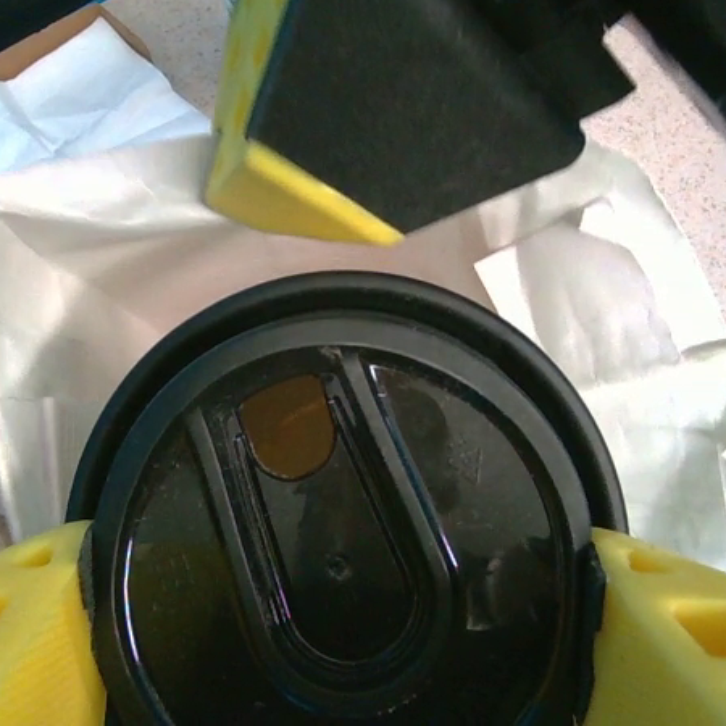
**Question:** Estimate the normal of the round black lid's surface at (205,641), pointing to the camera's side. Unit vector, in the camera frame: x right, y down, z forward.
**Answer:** [0.06, -0.13, -0.99]

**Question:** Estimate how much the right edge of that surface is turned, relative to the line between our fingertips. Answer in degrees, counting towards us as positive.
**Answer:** -2

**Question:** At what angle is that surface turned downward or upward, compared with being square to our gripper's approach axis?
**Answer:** Up by 37°.

